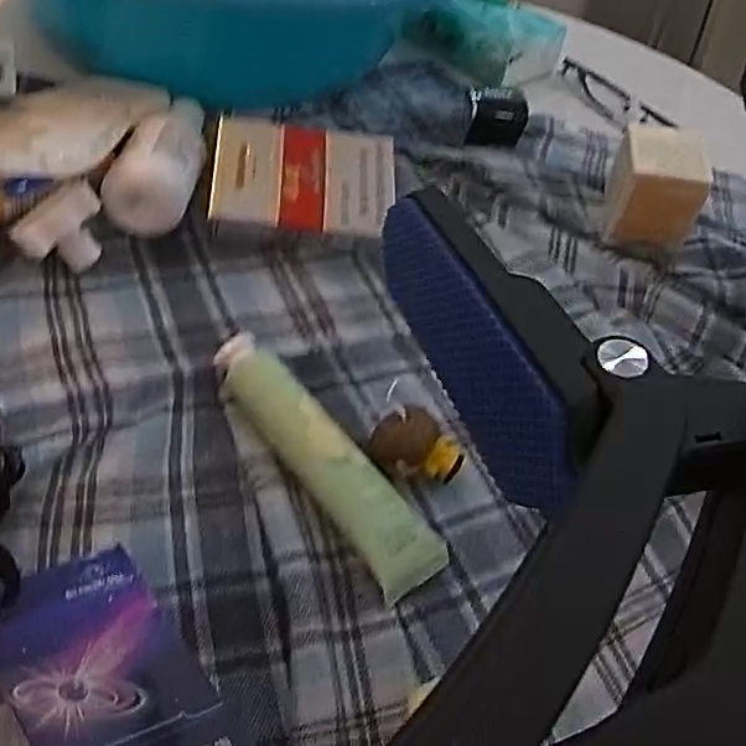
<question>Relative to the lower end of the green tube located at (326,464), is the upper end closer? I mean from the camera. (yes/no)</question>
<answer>No</answer>
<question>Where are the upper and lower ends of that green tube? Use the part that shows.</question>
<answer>(223,343) and (430,580)</answer>
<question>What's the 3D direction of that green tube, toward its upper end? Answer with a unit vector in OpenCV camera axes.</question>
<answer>(-0.67, -0.70, 0.25)</answer>
